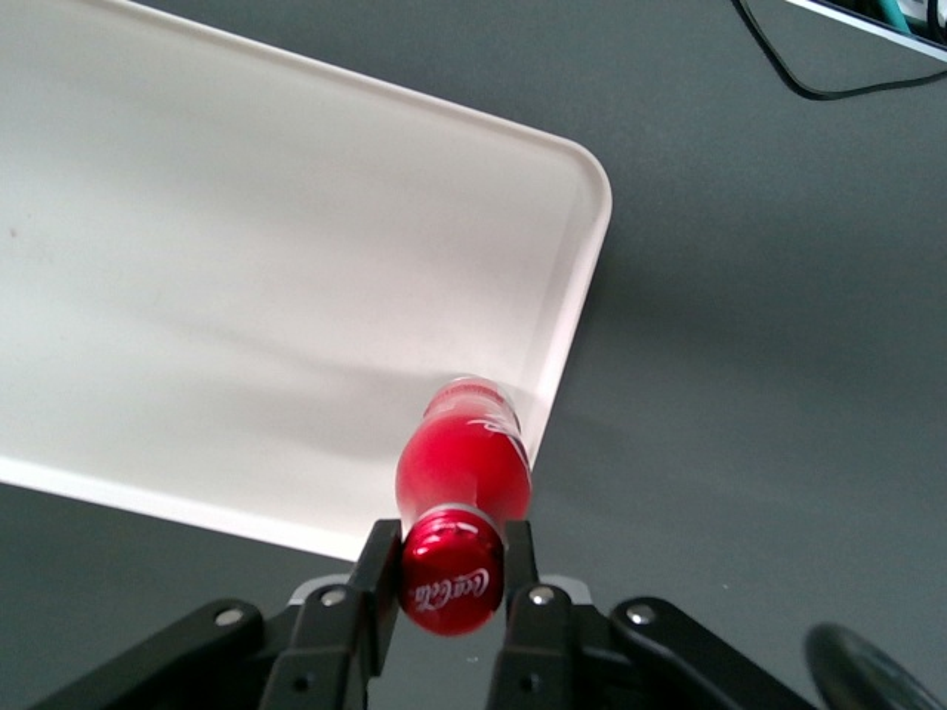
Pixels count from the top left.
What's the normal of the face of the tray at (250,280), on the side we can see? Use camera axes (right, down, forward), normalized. (0.06, 0.17, -0.98)
